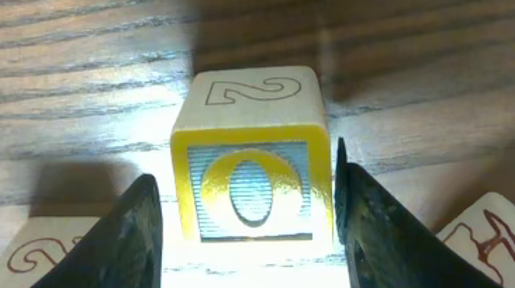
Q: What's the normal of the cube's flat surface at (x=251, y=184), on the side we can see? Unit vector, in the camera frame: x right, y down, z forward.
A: (-0.05, 0.47, -0.88)
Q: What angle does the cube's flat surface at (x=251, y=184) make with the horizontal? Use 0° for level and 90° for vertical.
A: 2 degrees.
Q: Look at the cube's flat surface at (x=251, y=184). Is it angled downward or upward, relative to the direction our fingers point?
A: Upward.
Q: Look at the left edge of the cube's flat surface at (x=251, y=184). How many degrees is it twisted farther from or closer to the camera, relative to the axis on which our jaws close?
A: 5 degrees farther from the camera.
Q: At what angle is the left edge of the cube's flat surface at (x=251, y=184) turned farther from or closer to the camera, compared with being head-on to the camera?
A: 4 degrees farther from the camera.
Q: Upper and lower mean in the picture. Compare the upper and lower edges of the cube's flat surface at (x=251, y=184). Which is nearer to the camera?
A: The upper edge.
